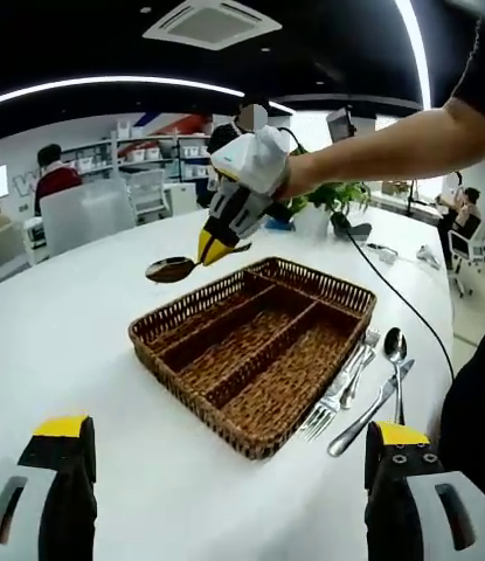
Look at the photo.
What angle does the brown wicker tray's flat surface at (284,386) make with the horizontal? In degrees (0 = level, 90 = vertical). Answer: 1 degree
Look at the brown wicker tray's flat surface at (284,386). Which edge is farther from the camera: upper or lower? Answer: The upper edge
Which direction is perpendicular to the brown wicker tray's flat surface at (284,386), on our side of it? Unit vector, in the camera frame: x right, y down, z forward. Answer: x=0.00, y=-0.88, z=-0.47
